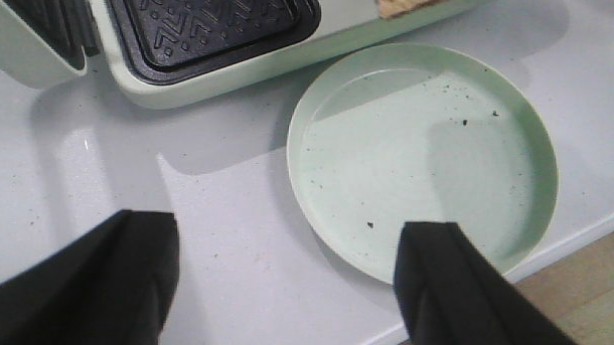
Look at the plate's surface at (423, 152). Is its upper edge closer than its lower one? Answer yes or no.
No

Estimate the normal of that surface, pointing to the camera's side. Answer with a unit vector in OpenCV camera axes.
[0.04, -0.38, -0.92]

